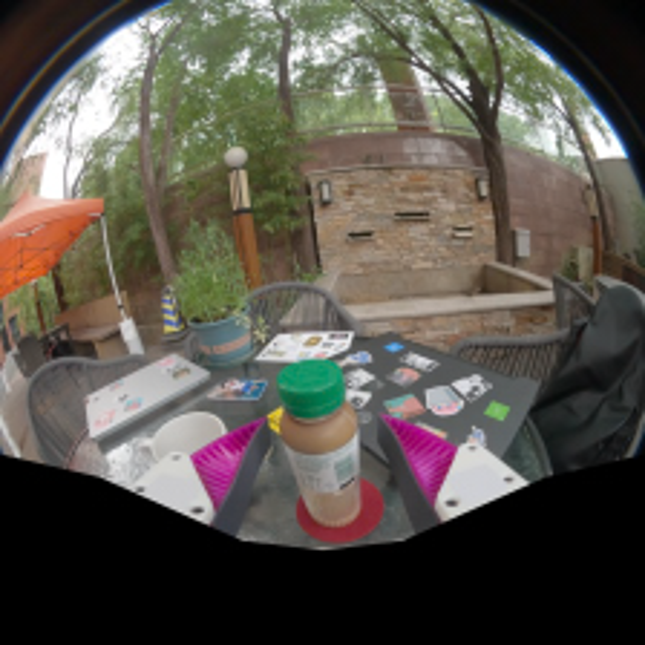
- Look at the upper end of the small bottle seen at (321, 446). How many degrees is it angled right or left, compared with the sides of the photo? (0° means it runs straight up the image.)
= 11 degrees left
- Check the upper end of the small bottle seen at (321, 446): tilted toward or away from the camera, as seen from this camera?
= toward
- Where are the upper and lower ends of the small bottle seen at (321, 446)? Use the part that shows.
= (306, 362) and (338, 526)
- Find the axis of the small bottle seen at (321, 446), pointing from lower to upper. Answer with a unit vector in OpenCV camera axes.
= x=-0.13, y=-0.96, z=-0.25
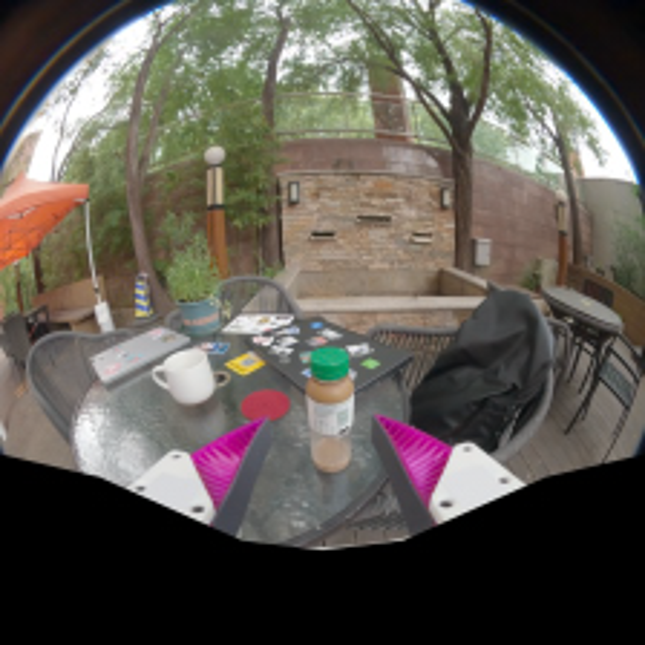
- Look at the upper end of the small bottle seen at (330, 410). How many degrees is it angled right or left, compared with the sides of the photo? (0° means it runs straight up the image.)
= 1 degree left
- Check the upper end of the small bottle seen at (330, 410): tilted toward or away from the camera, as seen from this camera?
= toward
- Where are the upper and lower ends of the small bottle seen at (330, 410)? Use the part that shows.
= (329, 349) and (330, 470)
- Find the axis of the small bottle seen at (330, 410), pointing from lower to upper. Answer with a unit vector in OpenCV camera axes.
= x=-0.03, y=-0.96, z=-0.29
